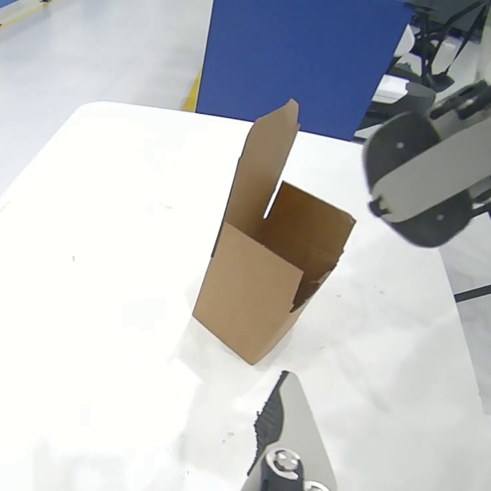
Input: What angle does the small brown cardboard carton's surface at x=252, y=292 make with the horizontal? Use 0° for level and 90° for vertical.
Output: 88°
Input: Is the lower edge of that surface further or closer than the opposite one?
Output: further
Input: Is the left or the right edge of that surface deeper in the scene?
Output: left
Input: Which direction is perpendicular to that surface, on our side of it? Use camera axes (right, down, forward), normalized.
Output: [-0.55, 0.35, -0.76]
